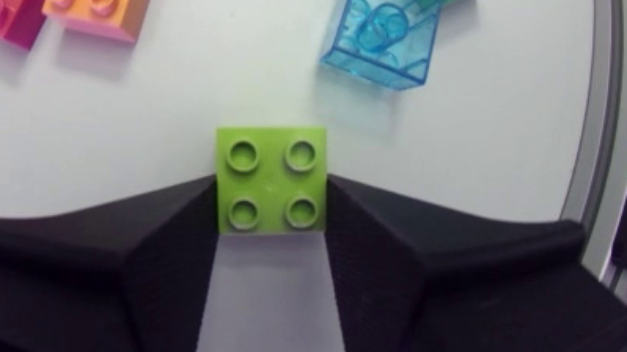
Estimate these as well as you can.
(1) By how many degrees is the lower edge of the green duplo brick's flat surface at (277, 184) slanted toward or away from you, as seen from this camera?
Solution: 10° away from me
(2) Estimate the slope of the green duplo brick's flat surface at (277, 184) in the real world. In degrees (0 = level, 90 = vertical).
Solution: 4°
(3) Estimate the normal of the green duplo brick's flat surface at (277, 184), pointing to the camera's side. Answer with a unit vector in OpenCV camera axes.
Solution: (0.13, 0.14, -0.98)
